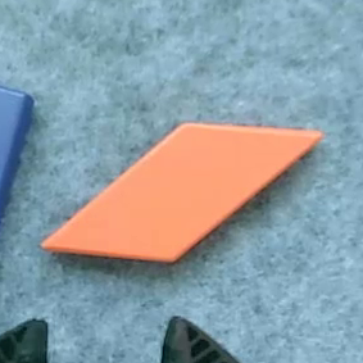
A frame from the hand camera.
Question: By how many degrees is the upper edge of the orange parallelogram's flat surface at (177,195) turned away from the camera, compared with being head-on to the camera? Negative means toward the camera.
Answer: 4

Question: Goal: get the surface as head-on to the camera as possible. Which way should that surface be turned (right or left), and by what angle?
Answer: turn it left by 2°

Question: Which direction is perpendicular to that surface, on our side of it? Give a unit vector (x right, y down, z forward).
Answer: (0.04, -0.09, -0.99)

